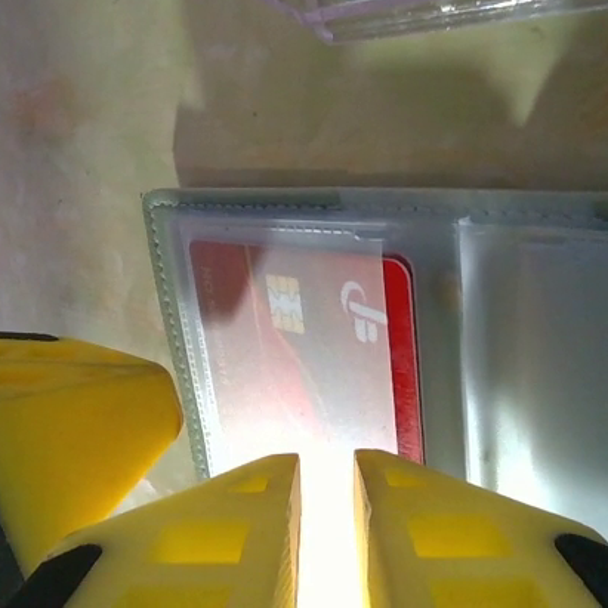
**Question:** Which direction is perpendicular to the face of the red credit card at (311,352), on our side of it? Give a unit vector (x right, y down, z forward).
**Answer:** (-0.71, 0.27, -0.65)

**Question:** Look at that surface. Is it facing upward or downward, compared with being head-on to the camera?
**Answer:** down

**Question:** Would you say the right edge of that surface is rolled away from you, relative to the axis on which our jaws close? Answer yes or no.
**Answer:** no

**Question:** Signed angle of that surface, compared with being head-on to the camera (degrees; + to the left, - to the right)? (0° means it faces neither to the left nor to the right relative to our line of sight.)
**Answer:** 48

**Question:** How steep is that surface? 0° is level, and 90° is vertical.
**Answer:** 3 deg

